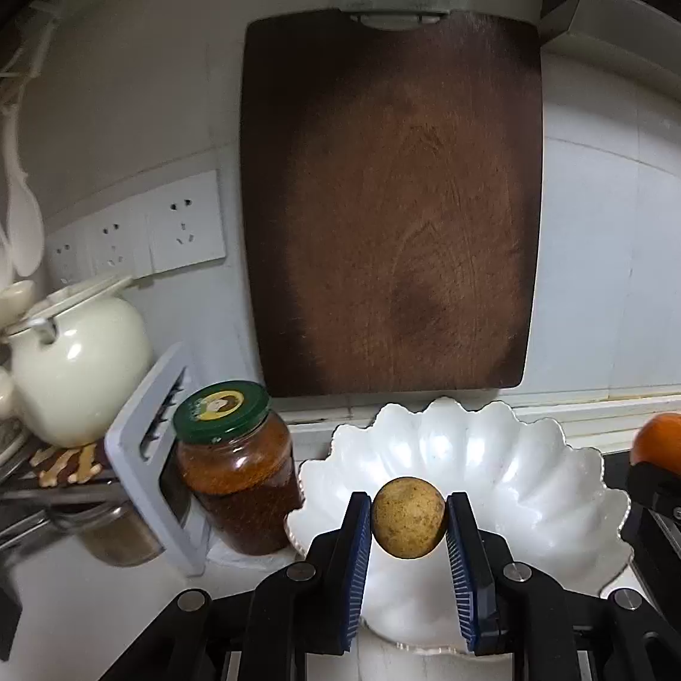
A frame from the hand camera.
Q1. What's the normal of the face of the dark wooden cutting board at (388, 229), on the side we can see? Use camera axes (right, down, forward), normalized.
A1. (-0.07, 0.35, -0.93)

